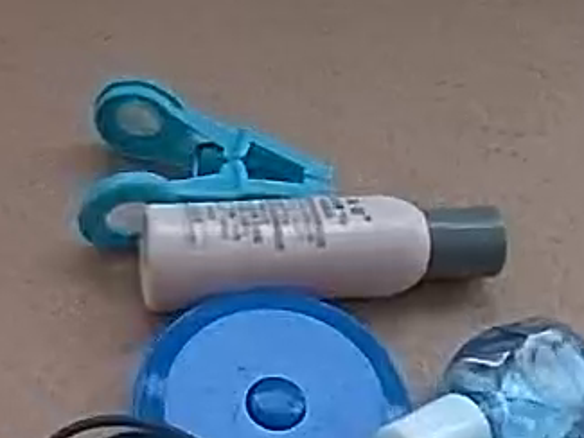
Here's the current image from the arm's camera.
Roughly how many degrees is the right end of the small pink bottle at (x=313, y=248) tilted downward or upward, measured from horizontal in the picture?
Up by 1 deg.
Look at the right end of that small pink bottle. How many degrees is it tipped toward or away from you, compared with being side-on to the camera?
Away by 18 deg.
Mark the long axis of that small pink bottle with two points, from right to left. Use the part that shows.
(x=509, y=247) and (x=118, y=253)
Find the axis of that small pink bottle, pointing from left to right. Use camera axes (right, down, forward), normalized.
x=0.96, y=0.00, z=0.29
